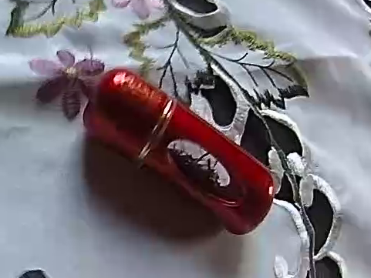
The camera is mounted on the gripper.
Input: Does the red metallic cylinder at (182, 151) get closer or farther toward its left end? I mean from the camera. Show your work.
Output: Ends: left (93, 90); right (265, 216)
Axis, right to left (right, down, forward): x=-0.82, y=-0.54, z=-0.20
Result: closer
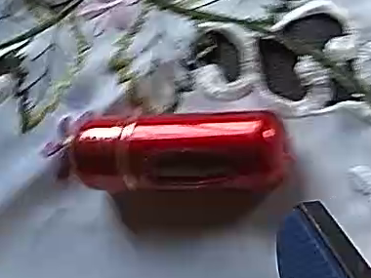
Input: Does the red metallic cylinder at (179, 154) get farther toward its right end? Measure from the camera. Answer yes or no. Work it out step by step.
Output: Ends: right (289, 148); left (69, 156)
Axis, left to right (right, down, forward): x=0.93, y=-0.04, z=-0.36
Result: no
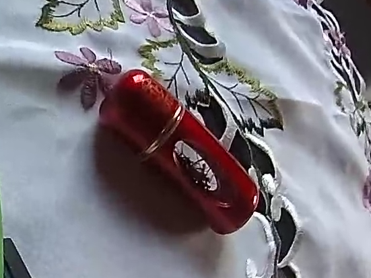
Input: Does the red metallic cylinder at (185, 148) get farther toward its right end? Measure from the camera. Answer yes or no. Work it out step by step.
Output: Ends: right (249, 218); left (115, 84)
Axis, left to right (right, down, forward): x=0.72, y=0.64, z=0.24
Result: yes
